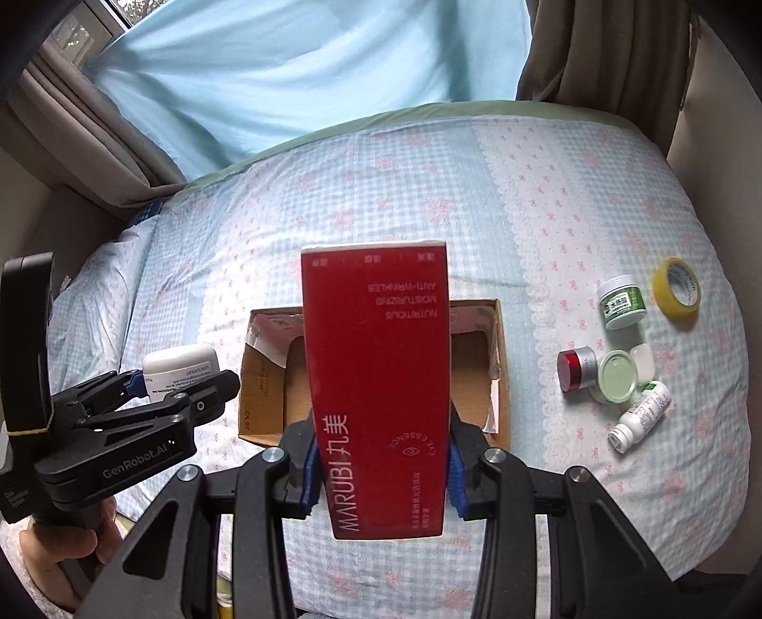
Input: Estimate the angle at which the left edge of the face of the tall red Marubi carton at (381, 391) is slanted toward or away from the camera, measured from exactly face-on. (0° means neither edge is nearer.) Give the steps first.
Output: Normal (right, down, forward): (0.00, 0.04, -1.00)
Result: 0°.
